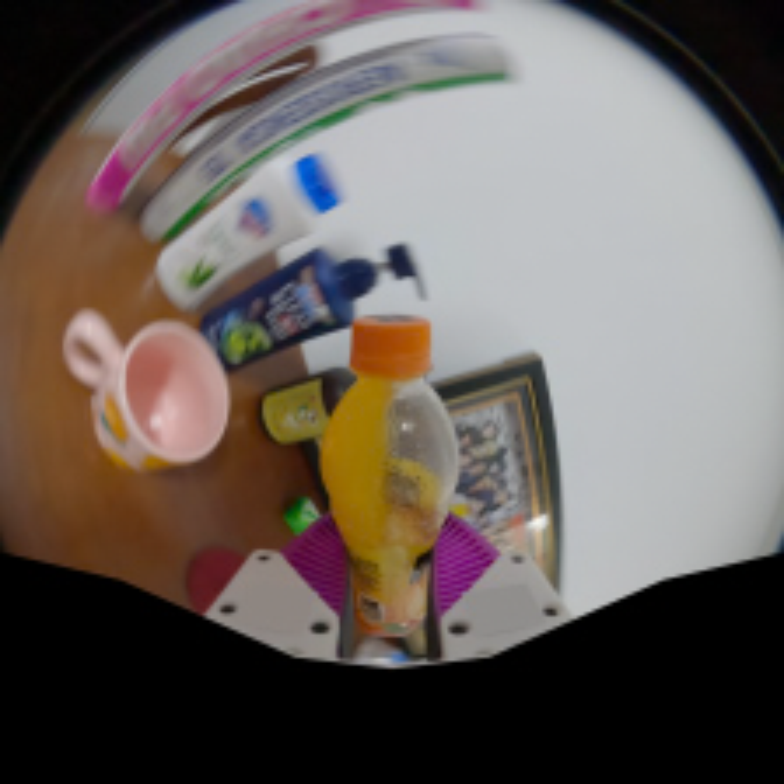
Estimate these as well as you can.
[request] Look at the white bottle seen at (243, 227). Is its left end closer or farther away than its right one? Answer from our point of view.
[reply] farther away
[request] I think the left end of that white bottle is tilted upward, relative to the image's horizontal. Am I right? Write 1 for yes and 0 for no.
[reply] 0
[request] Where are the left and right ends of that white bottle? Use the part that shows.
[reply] (166, 294) and (329, 174)
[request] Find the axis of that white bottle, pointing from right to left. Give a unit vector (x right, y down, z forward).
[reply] [-0.91, 0.29, 0.29]
